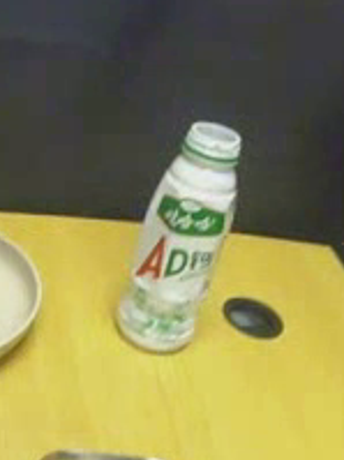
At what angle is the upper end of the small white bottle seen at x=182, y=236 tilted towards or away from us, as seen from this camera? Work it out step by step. Ends: upper x=215, y=123; lower x=146, y=349
Axis, lower to upper (right, down, forward): [0.25, -0.89, -0.38]
Result: towards by 24°
